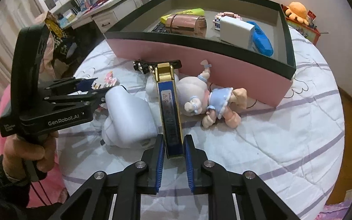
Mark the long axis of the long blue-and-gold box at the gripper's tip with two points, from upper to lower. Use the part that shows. (162, 62) and (176, 157)
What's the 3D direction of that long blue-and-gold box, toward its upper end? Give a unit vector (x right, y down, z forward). x=-0.14, y=-0.99, z=0.08
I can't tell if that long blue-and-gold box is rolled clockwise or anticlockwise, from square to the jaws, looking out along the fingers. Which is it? Anticlockwise.
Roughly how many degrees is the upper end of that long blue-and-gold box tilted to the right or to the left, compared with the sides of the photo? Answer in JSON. {"direction": "left", "degrees": 8}
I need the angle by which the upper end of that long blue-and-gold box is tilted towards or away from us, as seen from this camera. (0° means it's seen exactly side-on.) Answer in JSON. {"direction": "away", "degrees": 6}
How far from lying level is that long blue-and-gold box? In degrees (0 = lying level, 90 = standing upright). 24 deg.
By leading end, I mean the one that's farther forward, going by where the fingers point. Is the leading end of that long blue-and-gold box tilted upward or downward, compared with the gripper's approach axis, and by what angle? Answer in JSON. {"direction": "up", "degrees": 68}
